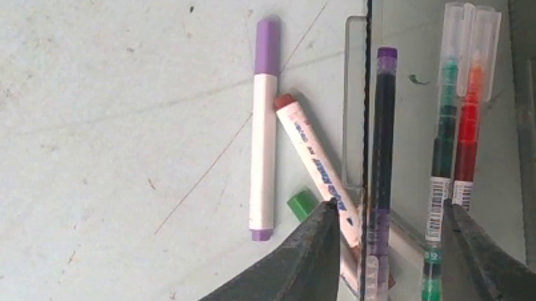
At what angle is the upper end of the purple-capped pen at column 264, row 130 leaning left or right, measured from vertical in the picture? 2 deg right
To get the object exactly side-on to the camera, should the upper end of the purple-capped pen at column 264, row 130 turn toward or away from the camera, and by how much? turn it 4 deg toward the camera
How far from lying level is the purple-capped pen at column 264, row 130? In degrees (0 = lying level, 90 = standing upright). 0 deg
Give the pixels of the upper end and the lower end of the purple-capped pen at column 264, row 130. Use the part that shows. column 268, row 18 and column 260, row 240
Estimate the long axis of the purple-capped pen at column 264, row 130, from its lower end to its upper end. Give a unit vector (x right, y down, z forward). [0.03, -1.00, 0.03]
